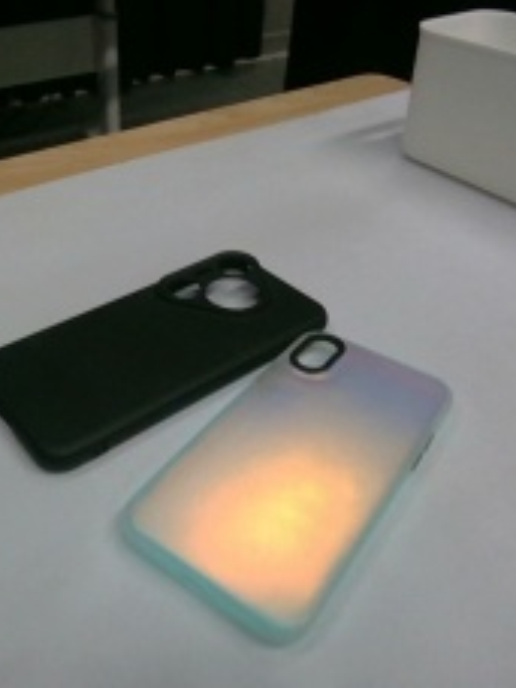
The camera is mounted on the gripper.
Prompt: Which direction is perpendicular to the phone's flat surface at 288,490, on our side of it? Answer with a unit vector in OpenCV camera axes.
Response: [0.13, -0.74, -0.65]

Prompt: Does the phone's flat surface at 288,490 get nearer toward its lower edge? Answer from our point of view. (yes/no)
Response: yes

